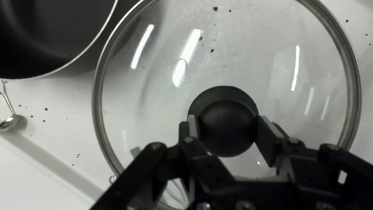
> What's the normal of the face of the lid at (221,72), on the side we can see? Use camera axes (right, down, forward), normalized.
(-0.12, 0.17, -0.98)
